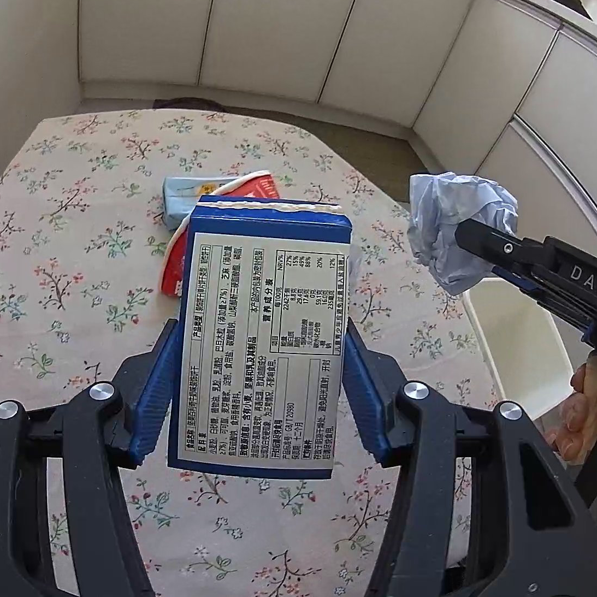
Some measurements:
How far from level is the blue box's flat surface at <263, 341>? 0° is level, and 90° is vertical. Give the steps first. Normal (right, down, forward): (0.13, -0.10, -0.99)
Up: (0.30, -0.49, -0.81)
Result: 27 degrees
